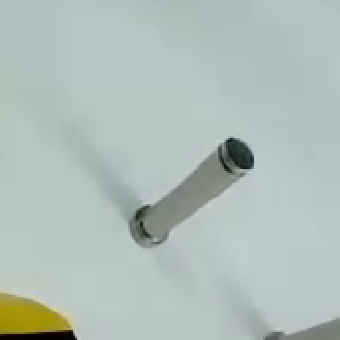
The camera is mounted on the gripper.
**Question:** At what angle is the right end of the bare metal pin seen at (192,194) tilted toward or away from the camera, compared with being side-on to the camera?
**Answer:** Toward by 49 deg.

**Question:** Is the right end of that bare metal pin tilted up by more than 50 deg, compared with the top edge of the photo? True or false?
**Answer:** False.

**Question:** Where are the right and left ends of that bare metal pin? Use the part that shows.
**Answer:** (247,146) and (134,239)

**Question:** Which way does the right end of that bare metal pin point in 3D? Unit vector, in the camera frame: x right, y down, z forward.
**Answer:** x=0.49, y=-0.45, z=-0.74

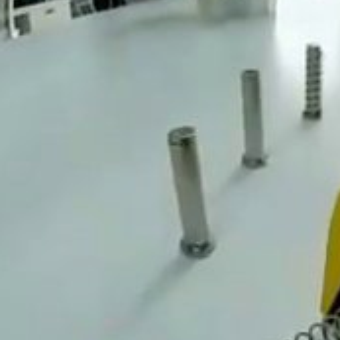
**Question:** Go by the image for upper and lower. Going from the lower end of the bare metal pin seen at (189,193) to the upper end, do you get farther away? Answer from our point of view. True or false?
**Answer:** False.

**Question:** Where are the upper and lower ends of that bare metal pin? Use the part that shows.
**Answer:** (180,127) and (200,258)

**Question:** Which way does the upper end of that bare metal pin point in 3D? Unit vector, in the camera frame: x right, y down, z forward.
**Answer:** x=-0.14, y=-0.86, z=-0.49

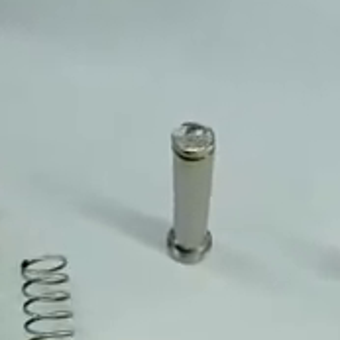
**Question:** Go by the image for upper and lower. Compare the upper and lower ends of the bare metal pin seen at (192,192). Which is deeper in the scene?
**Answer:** Lower.

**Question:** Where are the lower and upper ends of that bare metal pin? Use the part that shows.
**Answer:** (188,261) and (194,122)

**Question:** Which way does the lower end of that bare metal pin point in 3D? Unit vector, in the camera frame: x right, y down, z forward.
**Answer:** x=0.02, y=0.62, z=0.78

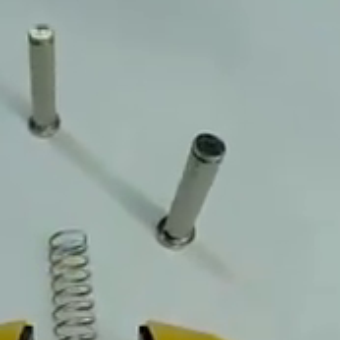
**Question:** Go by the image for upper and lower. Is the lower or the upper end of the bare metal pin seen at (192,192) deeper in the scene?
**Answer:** Lower.

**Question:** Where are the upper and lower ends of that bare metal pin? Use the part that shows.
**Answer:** (213,135) and (169,248)

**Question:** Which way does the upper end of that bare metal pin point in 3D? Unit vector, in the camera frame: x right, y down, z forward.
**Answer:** x=0.18, y=-0.63, z=-0.75

